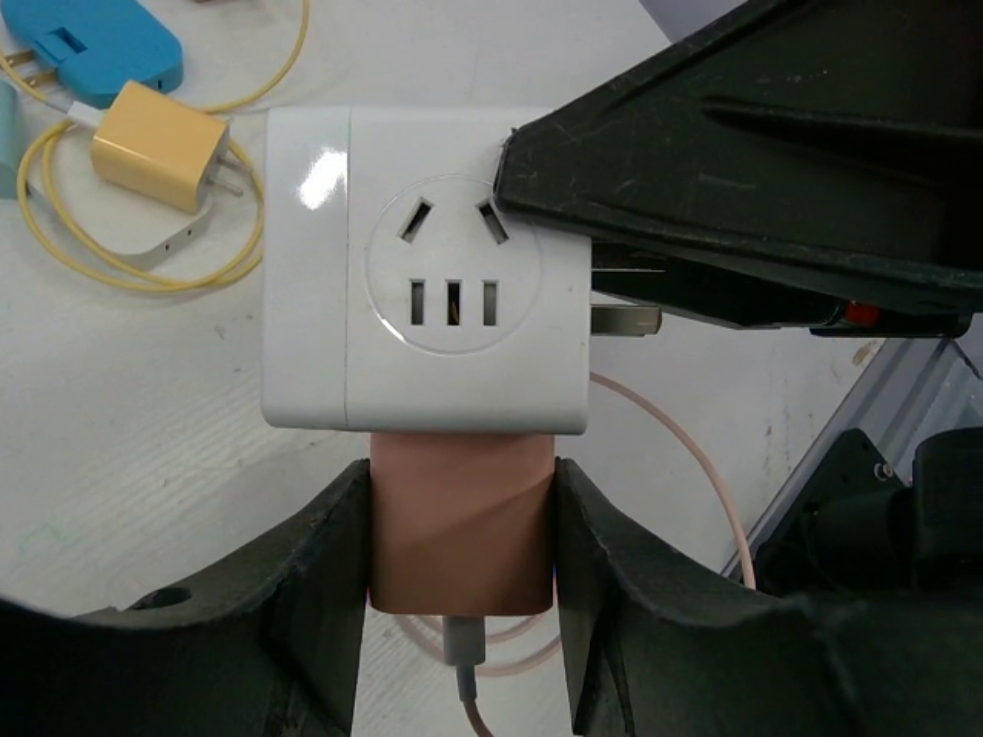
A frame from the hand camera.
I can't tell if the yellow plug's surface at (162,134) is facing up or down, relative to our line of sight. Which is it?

Up

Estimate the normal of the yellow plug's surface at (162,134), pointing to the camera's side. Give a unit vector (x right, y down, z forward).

x=0.42, y=-0.31, z=-0.85

